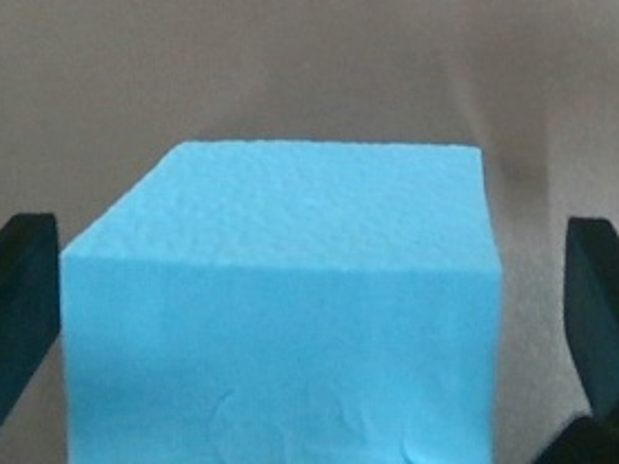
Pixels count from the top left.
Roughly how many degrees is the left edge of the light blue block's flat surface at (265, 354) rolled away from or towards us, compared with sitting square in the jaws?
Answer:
4 degrees away.
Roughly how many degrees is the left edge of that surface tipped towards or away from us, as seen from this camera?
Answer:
11 degrees away.
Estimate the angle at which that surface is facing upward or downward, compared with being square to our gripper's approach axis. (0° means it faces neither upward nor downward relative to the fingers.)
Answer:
4 degrees up.
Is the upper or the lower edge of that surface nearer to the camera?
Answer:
Upper.
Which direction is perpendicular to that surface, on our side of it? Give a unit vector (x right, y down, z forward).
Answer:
[-0.13, 0.34, -0.93]
